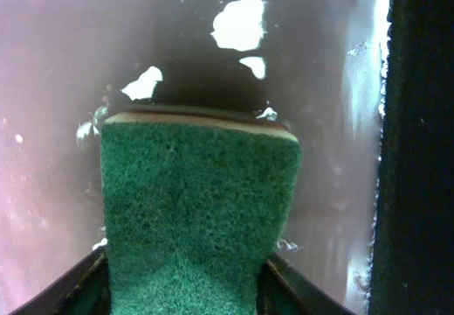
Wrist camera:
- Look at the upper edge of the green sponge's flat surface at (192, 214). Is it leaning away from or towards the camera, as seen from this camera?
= Towards
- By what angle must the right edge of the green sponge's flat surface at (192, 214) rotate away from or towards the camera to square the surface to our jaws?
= Turn it 3 deg away from the camera
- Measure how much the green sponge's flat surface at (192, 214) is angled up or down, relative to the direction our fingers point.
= 9 deg up
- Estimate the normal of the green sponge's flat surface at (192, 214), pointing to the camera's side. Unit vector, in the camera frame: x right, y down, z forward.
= [0.08, 0.26, -0.96]
